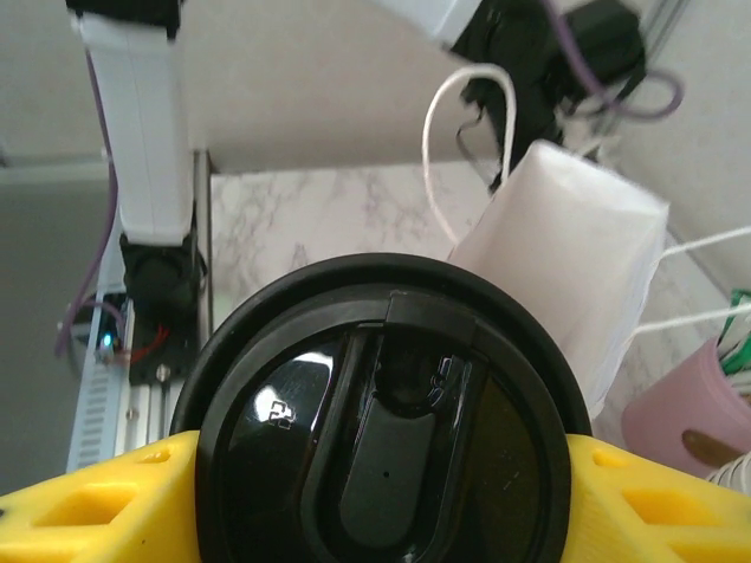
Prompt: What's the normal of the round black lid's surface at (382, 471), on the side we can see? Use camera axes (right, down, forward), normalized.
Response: (-0.01, -0.17, -0.99)

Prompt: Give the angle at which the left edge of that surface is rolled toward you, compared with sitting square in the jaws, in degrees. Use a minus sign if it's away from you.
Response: 0

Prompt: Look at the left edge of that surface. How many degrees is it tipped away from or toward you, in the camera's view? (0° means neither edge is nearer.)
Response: 0 deg

